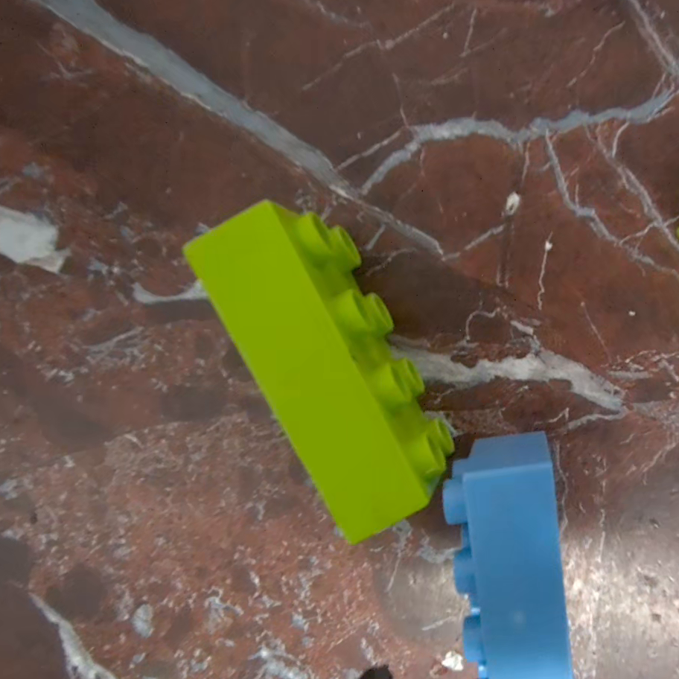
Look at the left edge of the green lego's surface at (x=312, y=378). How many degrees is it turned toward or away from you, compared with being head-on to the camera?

22 degrees away.

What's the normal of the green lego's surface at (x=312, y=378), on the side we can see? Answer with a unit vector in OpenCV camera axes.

x=-0.33, y=0.04, z=-0.94

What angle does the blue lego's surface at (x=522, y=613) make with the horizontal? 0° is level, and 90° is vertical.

1 degree.

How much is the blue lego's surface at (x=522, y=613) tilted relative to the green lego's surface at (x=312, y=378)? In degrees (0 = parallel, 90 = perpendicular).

1 degree.

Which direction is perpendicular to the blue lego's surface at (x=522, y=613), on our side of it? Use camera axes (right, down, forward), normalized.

x=-0.34, y=0.05, z=-0.94

